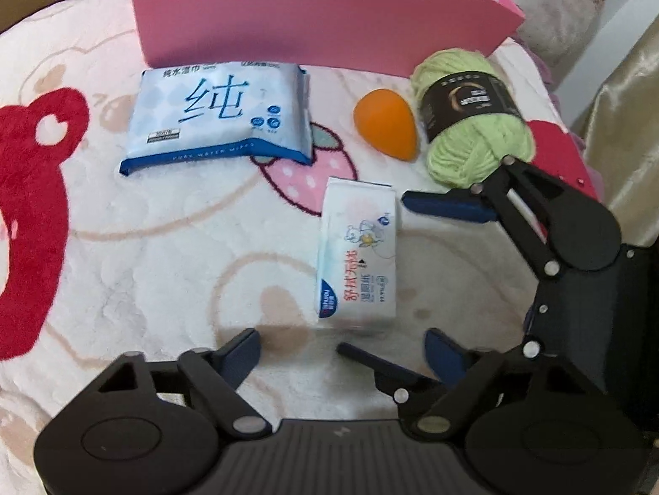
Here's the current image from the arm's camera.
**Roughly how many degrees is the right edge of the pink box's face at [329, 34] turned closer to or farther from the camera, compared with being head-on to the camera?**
farther from the camera by 10 degrees

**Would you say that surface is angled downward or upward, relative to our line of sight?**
downward

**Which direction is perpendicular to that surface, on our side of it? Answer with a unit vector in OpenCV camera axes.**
(0.15, 0.97, -0.21)

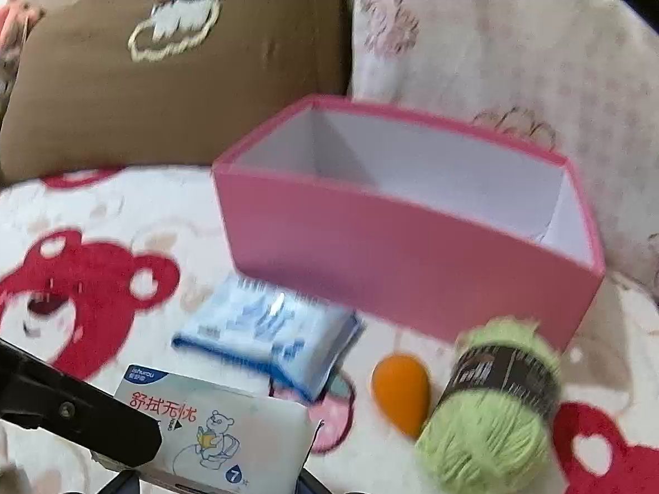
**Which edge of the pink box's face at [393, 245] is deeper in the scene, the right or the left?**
the left edge

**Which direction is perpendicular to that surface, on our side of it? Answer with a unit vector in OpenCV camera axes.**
(-0.37, 0.56, -0.74)

